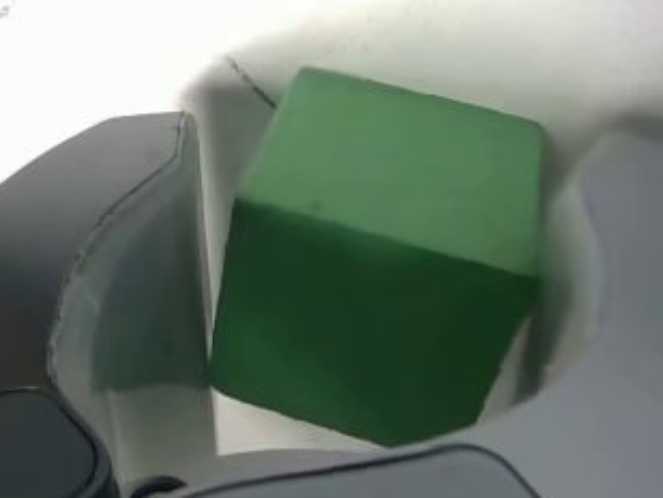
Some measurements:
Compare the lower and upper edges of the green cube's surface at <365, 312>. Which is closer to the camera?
upper

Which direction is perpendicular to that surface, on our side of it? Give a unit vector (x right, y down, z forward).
(-0.17, 0.49, -0.85)

